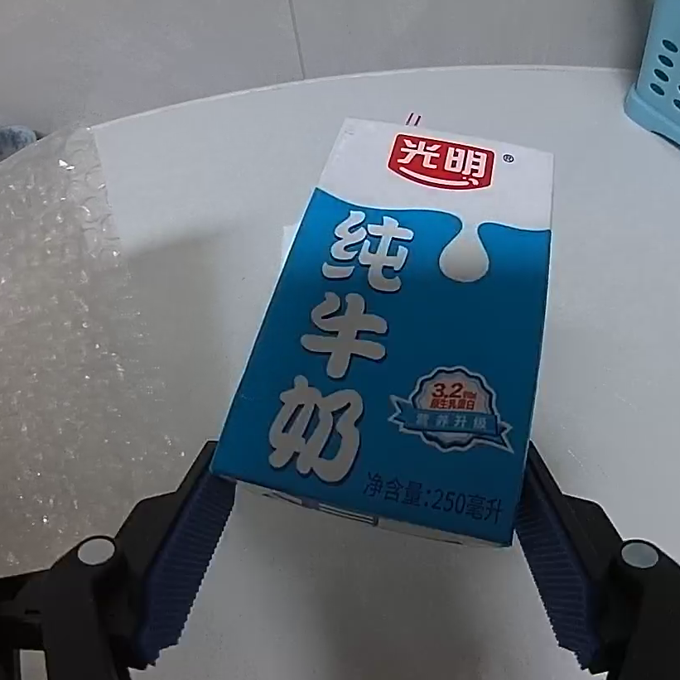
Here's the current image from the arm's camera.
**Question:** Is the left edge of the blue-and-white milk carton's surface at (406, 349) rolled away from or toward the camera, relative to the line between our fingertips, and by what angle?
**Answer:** Away by 1°

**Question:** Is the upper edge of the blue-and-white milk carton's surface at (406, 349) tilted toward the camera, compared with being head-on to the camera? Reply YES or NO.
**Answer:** NO

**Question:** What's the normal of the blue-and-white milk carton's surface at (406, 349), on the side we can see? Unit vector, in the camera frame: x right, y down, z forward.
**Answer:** [-0.07, -0.38, -0.92]

